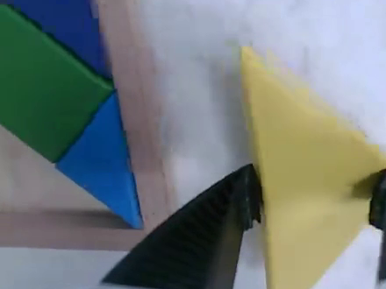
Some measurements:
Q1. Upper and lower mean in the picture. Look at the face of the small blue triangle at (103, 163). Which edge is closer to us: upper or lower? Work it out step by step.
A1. Normal (right, down, forward): [-0.25, 0.46, -0.85]
Result: the upper edge

